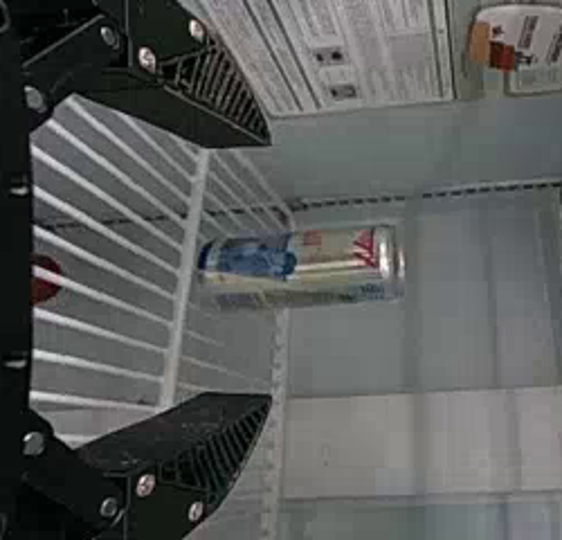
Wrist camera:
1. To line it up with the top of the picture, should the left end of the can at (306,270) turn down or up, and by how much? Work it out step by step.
Ends: left (198,278); right (403,263)
Result: Turn it 4° up.
